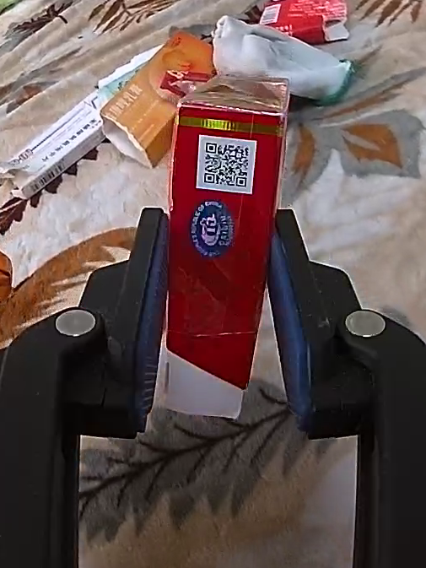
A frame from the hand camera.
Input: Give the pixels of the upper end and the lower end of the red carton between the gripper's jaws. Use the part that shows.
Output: <233, 76> and <206, 415>
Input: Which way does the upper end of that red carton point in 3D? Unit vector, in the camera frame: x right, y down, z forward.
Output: x=0.07, y=-0.89, z=-0.46
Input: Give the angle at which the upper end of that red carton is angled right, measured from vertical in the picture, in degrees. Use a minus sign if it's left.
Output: 5
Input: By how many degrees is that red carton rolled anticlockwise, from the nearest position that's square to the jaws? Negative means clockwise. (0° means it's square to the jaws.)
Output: -4
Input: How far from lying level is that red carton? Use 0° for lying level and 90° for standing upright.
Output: 54 degrees
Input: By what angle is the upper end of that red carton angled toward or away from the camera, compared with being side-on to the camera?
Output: toward the camera by 26 degrees
